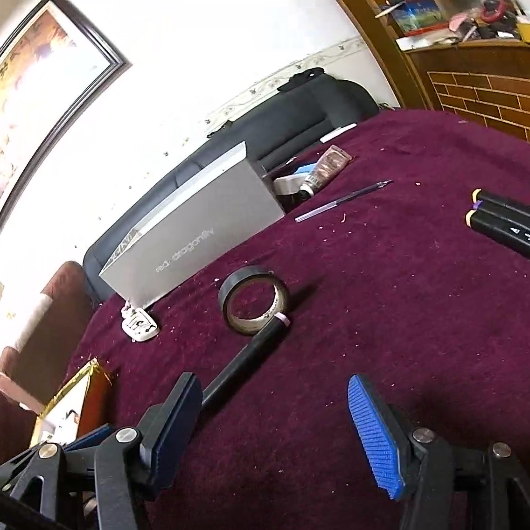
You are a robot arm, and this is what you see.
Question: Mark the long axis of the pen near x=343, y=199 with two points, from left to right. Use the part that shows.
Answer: x=295, y=221 and x=391, y=180

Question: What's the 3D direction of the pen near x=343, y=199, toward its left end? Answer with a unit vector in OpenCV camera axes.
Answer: [-0.82, 0.36, 0.45]

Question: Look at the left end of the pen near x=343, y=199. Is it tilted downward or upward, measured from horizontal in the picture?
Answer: Downward.

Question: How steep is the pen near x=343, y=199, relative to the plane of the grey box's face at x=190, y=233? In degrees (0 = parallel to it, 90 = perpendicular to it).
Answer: 15 degrees.

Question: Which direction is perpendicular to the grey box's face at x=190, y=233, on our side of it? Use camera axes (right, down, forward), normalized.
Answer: [0.08, 0.52, -0.85]

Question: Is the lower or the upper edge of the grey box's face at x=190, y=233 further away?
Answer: The lower edge.

